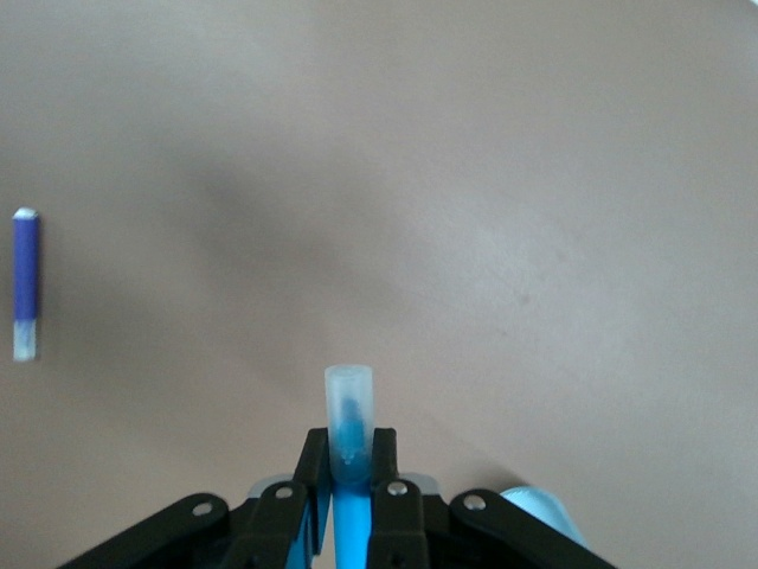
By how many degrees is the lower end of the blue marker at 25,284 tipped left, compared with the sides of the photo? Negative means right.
0
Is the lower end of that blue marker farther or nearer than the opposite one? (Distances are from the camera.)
Farther.
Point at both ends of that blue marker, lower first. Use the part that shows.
25,361 and 26,207
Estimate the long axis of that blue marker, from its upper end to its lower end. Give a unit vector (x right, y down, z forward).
x=-0.14, y=0.98, z=0.17
